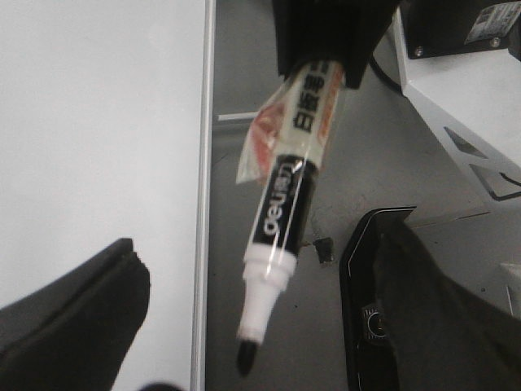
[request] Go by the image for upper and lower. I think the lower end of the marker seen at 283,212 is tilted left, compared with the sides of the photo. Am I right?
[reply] Yes.
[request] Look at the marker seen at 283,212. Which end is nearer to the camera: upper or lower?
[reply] Lower.
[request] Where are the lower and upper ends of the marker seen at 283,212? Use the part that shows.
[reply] 242,375 and 322,59
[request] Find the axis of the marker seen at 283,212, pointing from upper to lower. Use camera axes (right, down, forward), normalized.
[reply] [-0.26, 0.91, -0.33]
